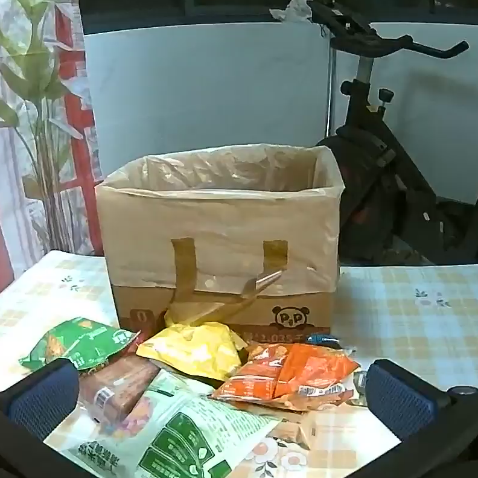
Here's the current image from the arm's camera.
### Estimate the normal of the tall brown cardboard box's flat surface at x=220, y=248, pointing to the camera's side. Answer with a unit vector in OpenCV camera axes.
[-0.15, 0.41, -0.90]

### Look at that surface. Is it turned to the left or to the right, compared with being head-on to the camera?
to the left

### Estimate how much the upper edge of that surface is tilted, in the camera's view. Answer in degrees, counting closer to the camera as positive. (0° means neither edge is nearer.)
26

